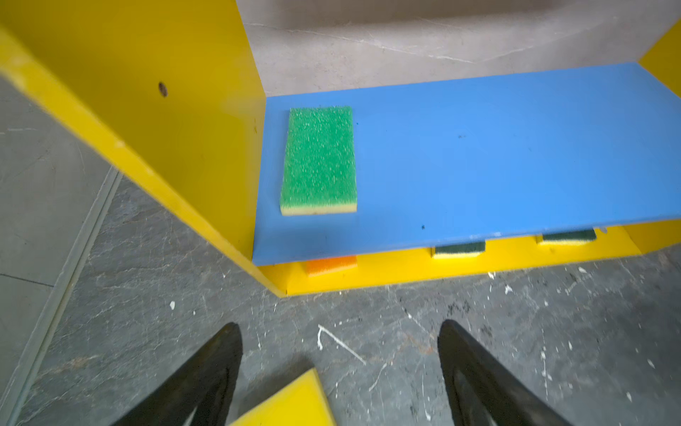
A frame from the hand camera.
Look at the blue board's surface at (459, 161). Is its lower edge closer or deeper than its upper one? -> Closer.
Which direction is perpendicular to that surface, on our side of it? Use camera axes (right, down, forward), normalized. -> [-0.03, -0.48, -0.88]
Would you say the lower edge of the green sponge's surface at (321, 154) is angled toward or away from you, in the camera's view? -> Toward me.
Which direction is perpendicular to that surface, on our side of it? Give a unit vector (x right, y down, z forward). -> [-0.04, -0.46, -0.89]
